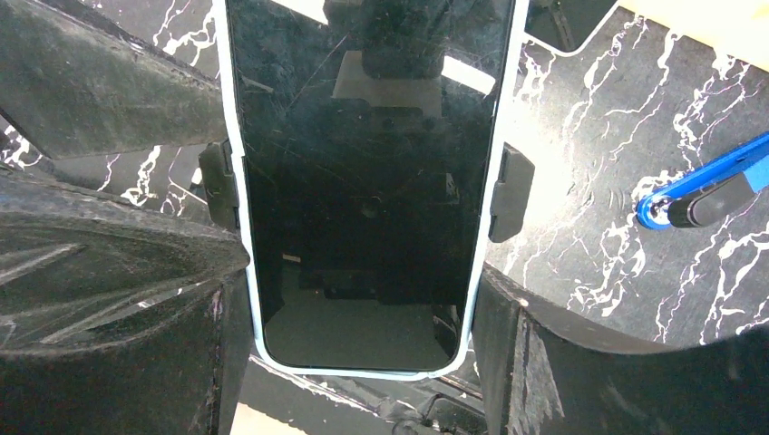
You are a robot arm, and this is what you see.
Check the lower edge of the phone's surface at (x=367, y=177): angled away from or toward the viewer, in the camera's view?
Away.

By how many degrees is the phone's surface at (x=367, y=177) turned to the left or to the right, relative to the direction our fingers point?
1 degree left.

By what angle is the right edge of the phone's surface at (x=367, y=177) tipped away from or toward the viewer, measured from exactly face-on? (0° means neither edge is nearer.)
2 degrees toward.

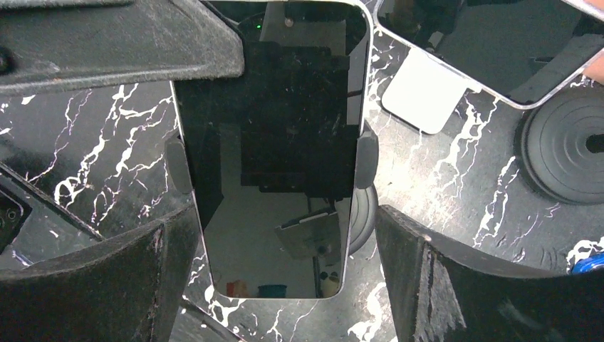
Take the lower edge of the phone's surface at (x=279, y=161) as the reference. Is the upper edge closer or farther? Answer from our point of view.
Closer.

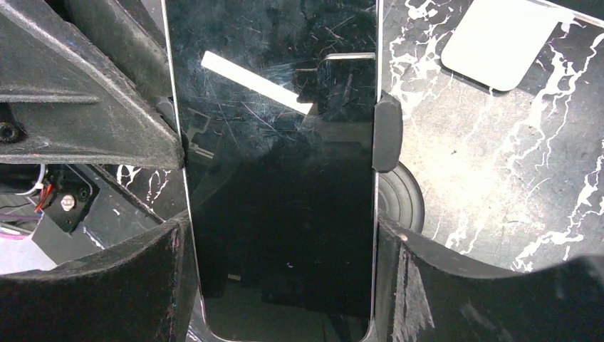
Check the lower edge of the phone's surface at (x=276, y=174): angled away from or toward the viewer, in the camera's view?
Away.

